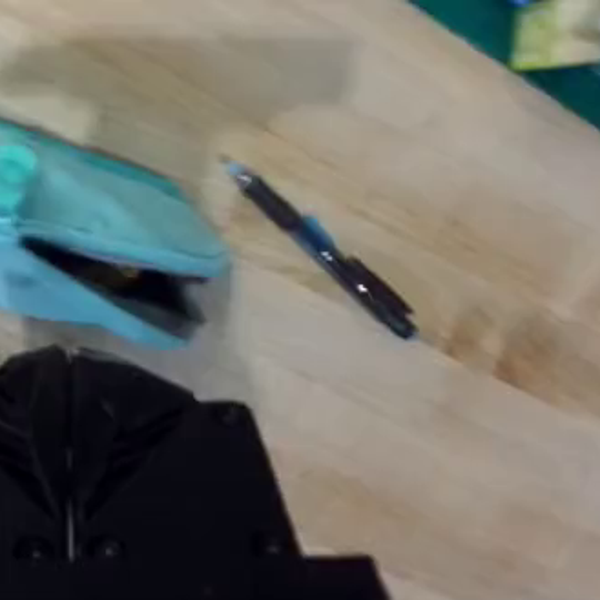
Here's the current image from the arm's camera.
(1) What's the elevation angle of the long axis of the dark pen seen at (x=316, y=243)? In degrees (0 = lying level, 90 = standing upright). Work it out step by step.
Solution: Ends: right (x=415, y=333); left (x=223, y=159)
Axis, left to right (right, down, forward): (0.66, 0.62, 0.42)
Up: (0.33, 0.25, -0.91)
Result: 0 degrees.
